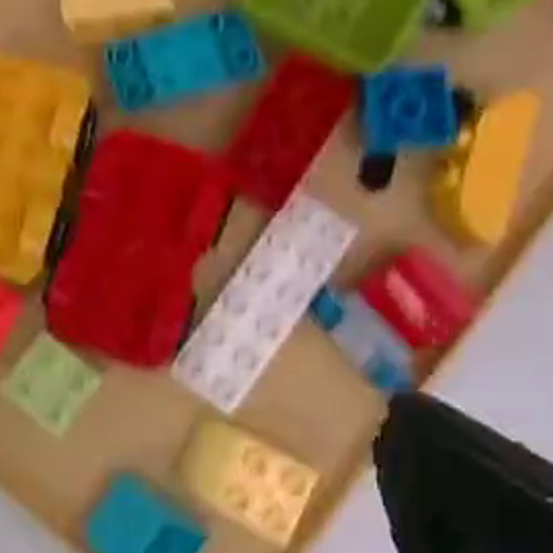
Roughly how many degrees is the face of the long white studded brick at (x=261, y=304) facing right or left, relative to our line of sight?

7° right.

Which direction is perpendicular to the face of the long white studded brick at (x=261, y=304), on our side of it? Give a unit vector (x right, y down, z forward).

[0.15, 0.02, -0.99]

